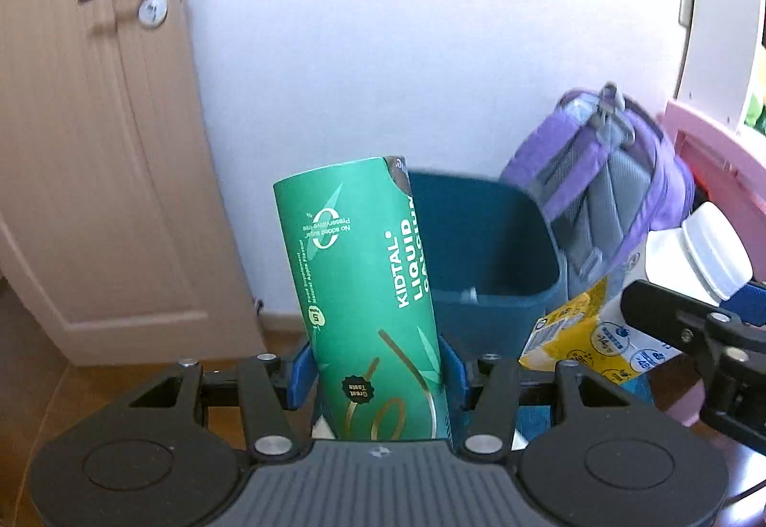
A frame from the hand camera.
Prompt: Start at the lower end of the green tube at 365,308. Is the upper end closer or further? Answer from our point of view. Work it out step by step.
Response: Ends: upper 334,165; lower 399,450
Axis, lower to upper (right, down, forward): [-0.21, -0.97, -0.09]
Result: closer

